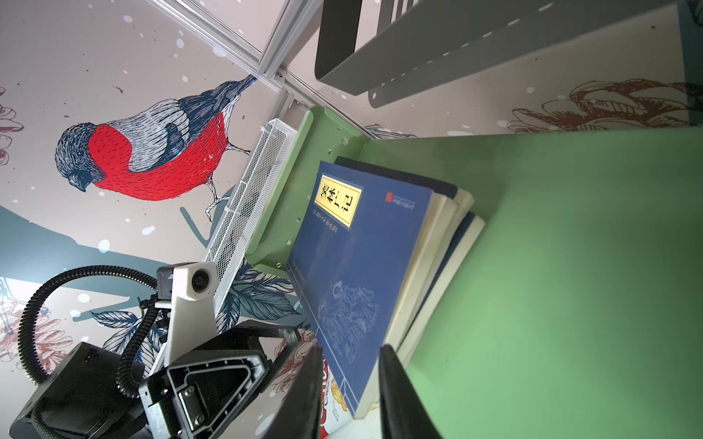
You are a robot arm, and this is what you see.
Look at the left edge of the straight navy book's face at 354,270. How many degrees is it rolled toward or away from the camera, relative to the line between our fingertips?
57° away from the camera
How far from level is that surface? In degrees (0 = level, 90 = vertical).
7°
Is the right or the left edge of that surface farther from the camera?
the left edge
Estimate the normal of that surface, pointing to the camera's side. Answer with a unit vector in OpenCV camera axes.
[-0.84, -0.24, -0.49]
